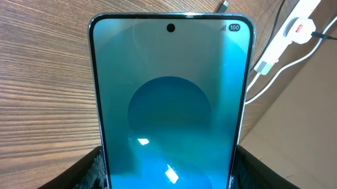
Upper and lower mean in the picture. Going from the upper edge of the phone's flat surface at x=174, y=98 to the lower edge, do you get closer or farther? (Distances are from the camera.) farther
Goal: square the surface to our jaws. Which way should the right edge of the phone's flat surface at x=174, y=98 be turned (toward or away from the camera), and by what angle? turn it toward the camera by 1°
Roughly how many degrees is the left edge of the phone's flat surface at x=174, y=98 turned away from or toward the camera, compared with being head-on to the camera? toward the camera by 3°
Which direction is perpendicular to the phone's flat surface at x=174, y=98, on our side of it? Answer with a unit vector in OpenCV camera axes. [0.01, 0.30, -0.95]
